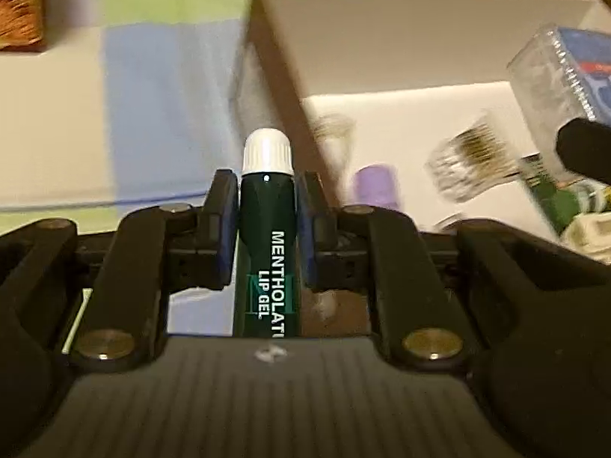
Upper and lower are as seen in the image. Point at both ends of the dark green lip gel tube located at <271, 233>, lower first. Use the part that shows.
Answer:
<273, 337> and <269, 127>
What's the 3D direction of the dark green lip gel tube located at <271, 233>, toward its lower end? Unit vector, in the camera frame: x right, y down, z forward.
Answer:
(0.06, 0.81, -0.58)
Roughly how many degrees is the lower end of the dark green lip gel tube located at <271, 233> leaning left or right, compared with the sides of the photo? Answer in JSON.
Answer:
{"direction": "right", "degrees": 1}
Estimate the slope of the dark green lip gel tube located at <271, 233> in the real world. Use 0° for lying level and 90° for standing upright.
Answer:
6 deg
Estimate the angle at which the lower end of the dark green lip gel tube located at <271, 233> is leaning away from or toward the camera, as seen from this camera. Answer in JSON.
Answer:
{"direction": "toward", "degrees": 37}
